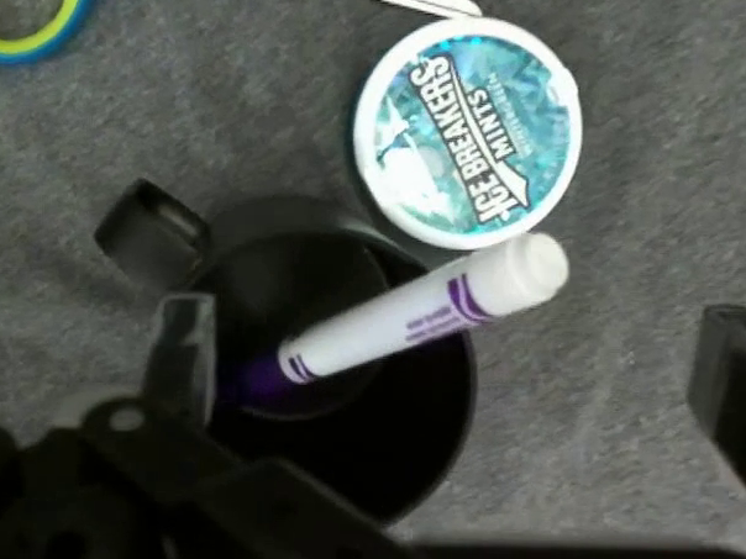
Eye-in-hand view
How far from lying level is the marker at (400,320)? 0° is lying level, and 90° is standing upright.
49°
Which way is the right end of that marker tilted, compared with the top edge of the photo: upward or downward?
up
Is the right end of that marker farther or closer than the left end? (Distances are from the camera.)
closer
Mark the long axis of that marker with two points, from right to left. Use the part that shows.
(565,252) and (240,386)
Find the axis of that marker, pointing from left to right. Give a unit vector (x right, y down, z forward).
x=0.60, y=-0.29, z=-0.74
